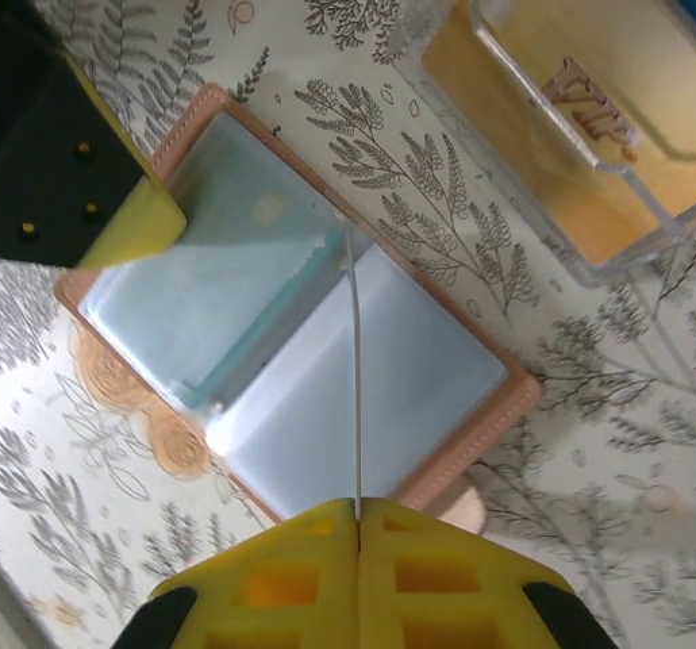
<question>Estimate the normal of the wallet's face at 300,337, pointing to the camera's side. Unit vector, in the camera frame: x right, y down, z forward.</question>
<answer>(-0.19, 0.10, -0.98)</answer>
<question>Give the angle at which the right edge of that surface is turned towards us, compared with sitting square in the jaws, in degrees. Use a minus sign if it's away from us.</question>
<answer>11</answer>
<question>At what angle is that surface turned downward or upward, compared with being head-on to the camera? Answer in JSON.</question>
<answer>{"direction": "down", "degrees": 7}</answer>
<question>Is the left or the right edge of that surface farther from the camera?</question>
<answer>left</answer>
